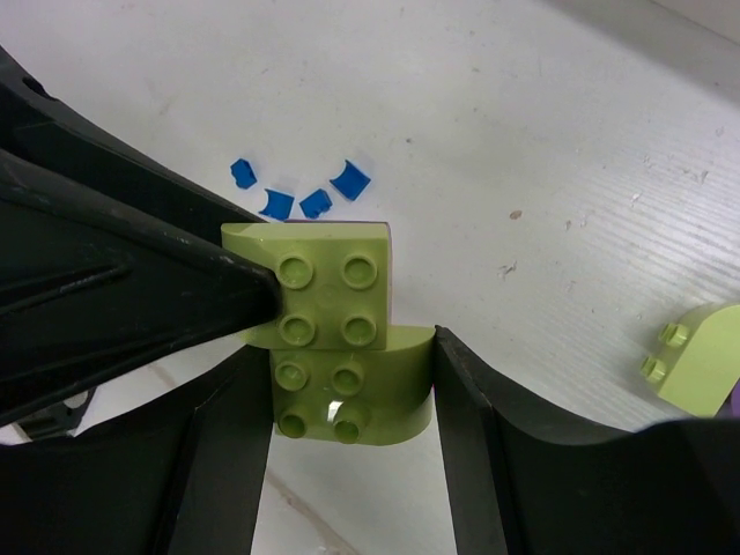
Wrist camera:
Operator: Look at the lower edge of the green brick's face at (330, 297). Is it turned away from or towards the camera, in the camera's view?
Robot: away
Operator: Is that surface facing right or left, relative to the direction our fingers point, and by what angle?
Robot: left by 6°
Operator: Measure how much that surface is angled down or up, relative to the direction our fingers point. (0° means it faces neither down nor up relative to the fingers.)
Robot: up by 39°
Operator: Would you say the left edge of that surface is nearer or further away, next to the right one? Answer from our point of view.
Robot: further away
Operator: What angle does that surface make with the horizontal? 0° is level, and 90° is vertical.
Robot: 22°
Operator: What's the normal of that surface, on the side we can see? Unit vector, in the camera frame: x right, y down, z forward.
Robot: (-0.09, 0.18, -0.98)
